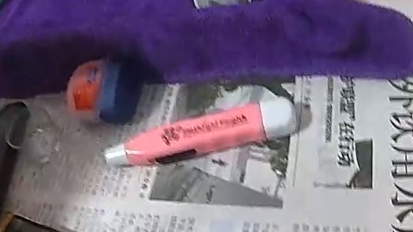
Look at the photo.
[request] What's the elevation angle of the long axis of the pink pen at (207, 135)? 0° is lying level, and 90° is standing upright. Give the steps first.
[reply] Ends: left (105, 159); right (310, 112)
Axis, right to left (right, down, forward): x=-0.96, y=0.23, z=0.18
Up: x=-0.28, y=-0.57, z=-0.77
Result: 0°.
